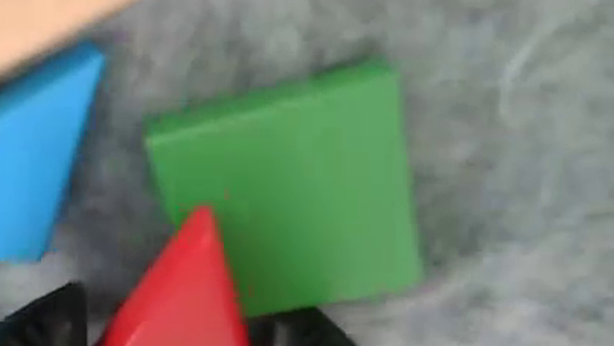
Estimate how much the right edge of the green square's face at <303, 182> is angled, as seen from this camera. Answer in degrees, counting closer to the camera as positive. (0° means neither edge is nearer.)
-13
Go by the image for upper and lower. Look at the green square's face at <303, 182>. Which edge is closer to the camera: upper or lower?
upper
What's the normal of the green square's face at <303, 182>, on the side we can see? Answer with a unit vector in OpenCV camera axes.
(0.20, 0.44, -0.88)
